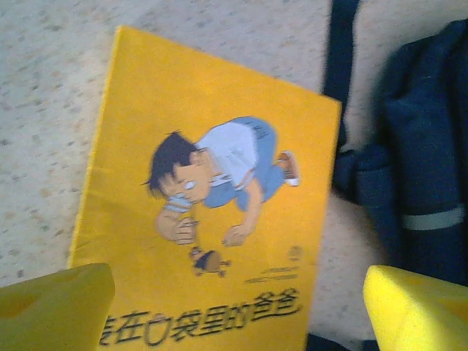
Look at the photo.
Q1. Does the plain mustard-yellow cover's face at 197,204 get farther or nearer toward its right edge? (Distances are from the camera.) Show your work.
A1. Normal (right, down, forward): (0.38, -0.01, -0.92)
Result: Farther.

